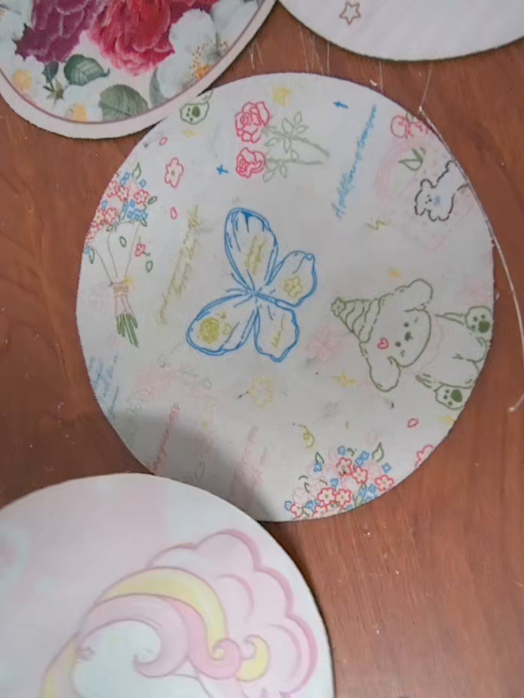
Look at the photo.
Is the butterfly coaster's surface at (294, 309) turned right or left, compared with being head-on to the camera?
Left
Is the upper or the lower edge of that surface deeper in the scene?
Upper
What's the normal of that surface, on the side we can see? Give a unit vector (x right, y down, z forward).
x=-0.35, y=-0.15, z=-0.93
